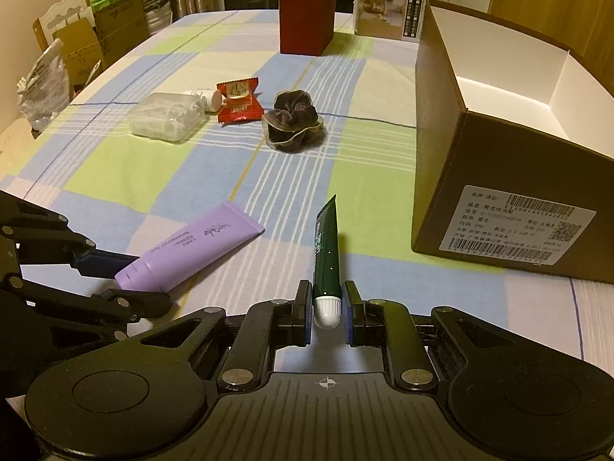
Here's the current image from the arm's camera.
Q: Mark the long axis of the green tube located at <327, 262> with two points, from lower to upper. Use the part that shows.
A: <327, 328> and <326, 195>
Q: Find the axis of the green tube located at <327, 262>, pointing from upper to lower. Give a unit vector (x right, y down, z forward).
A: [-0.04, 0.67, -0.75]
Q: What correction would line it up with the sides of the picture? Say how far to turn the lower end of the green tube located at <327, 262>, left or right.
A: turn it left by 1 deg
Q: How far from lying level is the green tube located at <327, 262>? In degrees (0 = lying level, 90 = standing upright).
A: 13 deg
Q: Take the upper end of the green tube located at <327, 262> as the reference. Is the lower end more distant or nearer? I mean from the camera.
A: nearer
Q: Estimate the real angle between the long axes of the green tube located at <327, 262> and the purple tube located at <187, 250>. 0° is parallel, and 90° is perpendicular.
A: 34 deg
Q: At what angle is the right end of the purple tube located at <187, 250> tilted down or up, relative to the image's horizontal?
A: up by 33 deg
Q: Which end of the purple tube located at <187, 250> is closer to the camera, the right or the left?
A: the left end
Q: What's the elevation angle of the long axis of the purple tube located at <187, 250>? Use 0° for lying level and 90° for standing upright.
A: 16 deg
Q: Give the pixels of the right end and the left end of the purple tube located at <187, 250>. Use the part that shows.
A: <253, 209> and <123, 293>
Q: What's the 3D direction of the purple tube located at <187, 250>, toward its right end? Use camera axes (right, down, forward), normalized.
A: [0.59, -0.47, 0.66]
